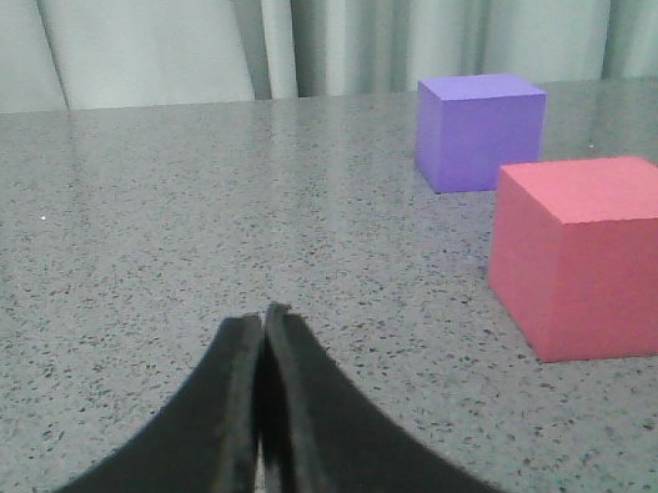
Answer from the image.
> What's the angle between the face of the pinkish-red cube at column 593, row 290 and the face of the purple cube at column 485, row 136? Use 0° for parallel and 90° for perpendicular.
1 degree
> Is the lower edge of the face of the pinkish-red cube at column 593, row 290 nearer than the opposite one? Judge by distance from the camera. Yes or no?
no
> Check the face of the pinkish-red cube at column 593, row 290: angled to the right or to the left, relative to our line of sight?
to the right
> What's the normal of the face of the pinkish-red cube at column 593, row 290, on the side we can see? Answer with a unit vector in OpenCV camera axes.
[0.07, 0.46, -0.89]
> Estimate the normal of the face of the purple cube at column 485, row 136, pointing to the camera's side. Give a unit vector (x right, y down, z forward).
[0.09, 0.46, -0.88]
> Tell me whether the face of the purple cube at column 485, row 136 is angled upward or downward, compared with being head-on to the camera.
downward
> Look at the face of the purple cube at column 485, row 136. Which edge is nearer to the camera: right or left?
the left edge
